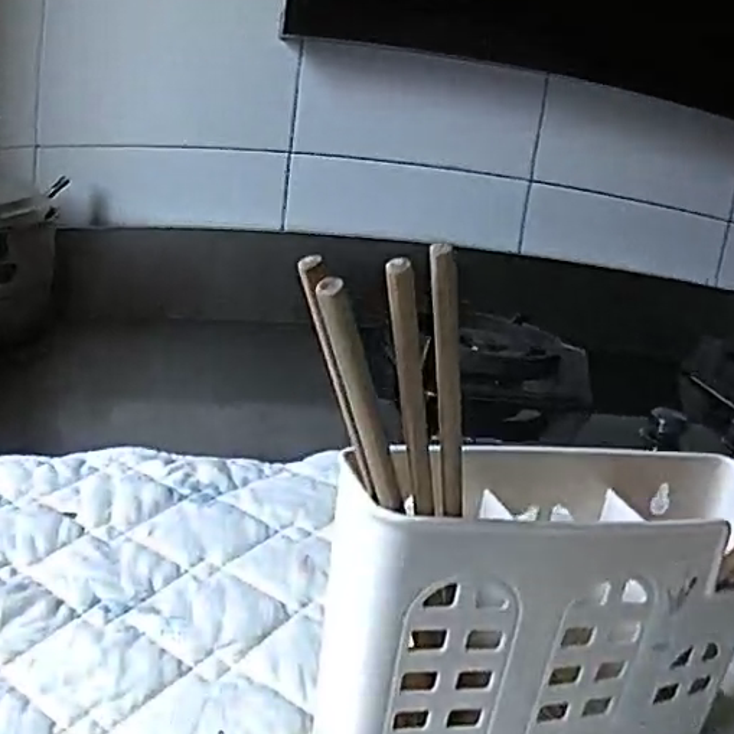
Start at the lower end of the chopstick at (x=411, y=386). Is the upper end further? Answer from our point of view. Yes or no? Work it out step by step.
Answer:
Ends: upper (x=398, y=257); lower (x=423, y=515)
Axis, lower to upper (right, down, forward): x=-0.11, y=-0.78, z=-0.62
Result: no
